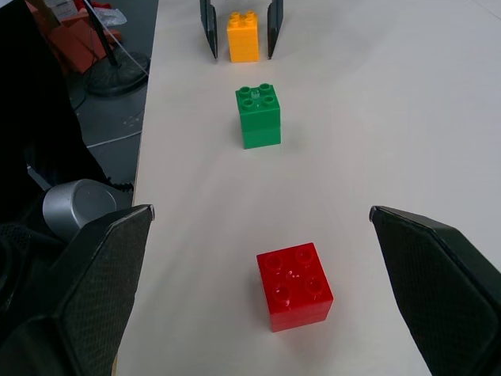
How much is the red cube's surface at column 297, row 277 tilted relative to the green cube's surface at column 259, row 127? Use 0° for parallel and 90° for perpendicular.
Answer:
87 deg
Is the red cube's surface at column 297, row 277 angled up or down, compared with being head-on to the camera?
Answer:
Up
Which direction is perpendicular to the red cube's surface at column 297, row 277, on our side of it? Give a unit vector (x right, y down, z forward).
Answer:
x=-0.13, y=-0.57, z=-0.81
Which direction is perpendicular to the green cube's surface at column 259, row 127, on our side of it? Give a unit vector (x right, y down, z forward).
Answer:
x=0.14, y=0.76, z=-0.63
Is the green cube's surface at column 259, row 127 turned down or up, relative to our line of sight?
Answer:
Down
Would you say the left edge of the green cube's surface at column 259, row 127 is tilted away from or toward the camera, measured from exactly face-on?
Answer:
Toward
